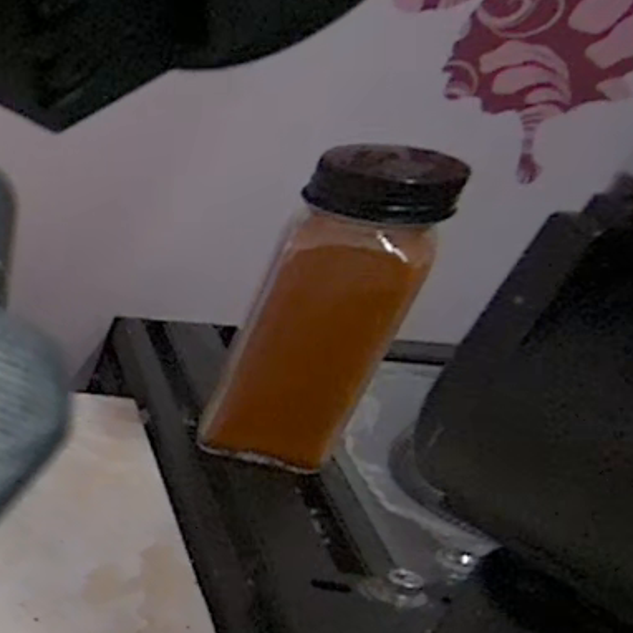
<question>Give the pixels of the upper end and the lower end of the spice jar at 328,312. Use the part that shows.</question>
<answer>402,146 and 261,462</answer>
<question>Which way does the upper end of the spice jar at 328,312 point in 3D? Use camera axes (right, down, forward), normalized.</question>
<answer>[0.28, -0.94, -0.19]</answer>
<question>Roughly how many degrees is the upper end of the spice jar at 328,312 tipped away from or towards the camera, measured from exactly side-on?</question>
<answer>towards the camera by 11°</answer>
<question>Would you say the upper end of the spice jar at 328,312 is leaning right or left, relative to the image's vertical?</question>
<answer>right</answer>
